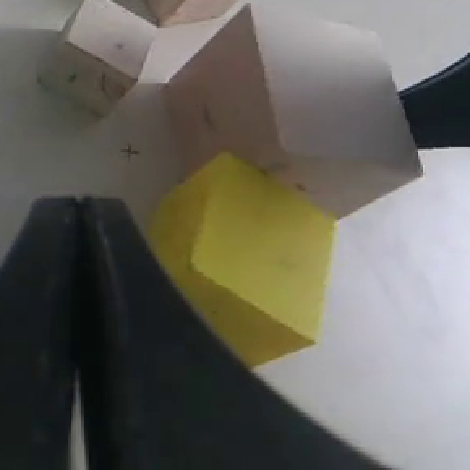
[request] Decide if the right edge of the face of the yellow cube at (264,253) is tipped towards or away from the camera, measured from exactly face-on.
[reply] away from the camera
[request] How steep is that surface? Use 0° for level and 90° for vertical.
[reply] 1 deg
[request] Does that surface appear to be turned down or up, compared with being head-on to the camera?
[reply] up
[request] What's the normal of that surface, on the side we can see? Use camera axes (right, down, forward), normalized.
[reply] [0.55, -0.35, -0.76]
